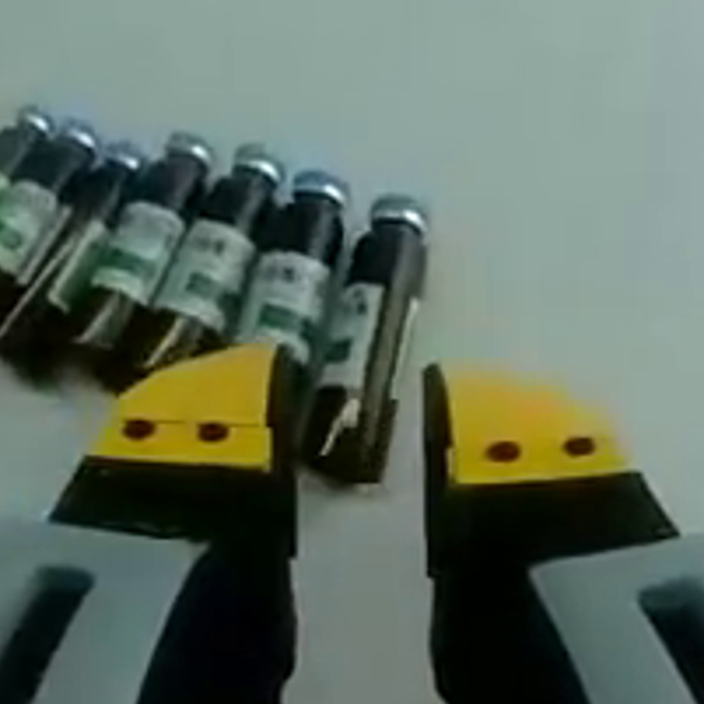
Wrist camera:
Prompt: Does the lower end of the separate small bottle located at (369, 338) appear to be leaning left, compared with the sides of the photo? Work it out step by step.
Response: Ends: lower (335, 480); upper (402, 195)
Result: yes

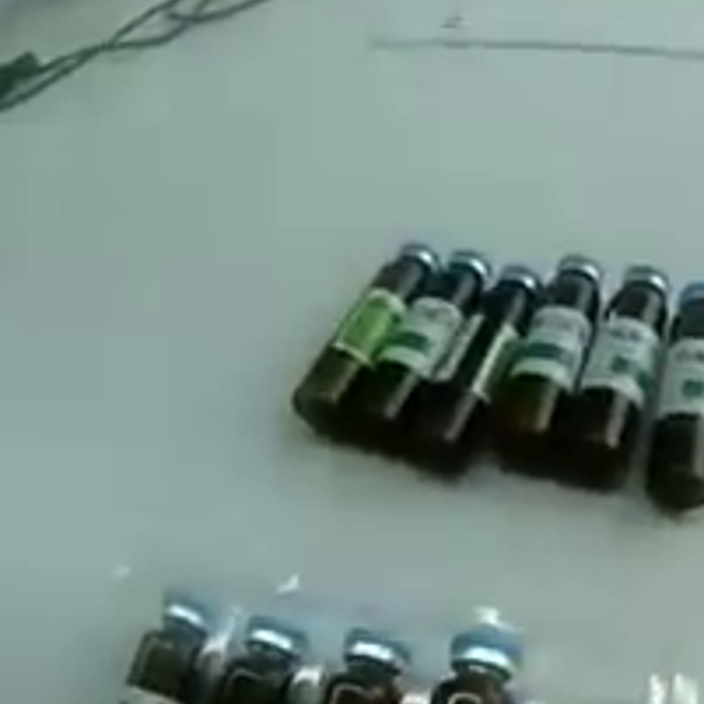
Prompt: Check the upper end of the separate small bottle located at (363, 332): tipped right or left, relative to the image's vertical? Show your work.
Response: Ends: upper (425, 244); lower (303, 421)
Result: right

